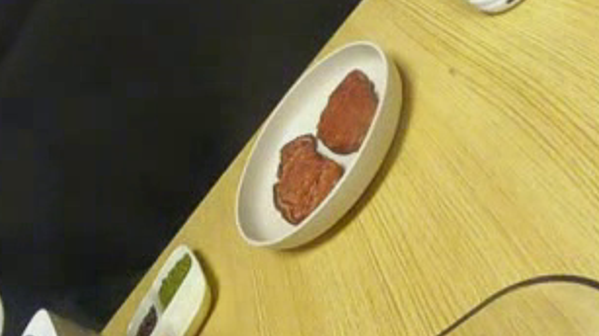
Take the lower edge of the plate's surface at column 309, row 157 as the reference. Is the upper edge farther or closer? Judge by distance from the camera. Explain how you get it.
Normal (right, down, forward): (-0.79, -0.46, -0.40)
Result: farther

